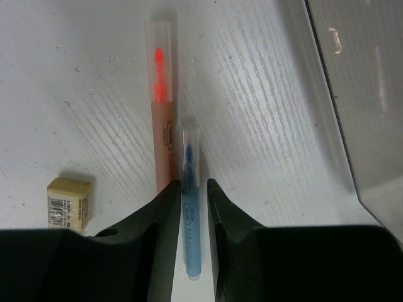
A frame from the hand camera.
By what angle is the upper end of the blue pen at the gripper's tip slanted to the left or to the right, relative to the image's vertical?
To the left by 2 deg

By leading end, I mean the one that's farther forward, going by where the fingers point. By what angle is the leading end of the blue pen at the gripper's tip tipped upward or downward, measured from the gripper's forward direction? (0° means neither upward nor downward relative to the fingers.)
Upward by 61 deg

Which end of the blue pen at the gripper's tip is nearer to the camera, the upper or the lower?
The upper end

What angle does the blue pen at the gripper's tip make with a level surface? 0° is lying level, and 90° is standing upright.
4 deg

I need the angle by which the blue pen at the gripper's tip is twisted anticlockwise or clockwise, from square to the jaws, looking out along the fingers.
0 deg

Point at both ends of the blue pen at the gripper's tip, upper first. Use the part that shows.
(188, 119) and (193, 279)

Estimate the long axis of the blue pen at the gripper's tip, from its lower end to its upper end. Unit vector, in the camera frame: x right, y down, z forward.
(-0.01, -0.94, -0.34)

